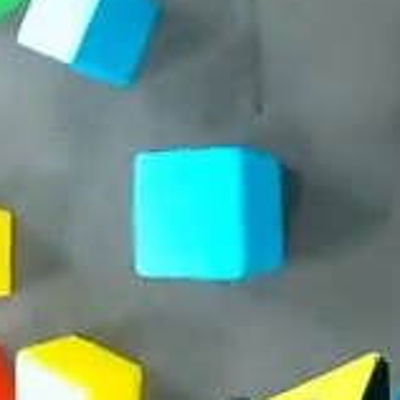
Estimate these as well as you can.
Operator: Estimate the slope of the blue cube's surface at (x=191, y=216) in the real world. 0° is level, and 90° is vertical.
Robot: 2°
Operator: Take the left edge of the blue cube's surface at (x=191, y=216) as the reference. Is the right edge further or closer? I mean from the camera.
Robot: closer
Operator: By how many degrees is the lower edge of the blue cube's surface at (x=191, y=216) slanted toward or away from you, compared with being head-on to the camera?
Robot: 2° toward me
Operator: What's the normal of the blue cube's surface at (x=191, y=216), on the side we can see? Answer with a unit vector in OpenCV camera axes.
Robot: [-0.44, -0.05, -0.90]
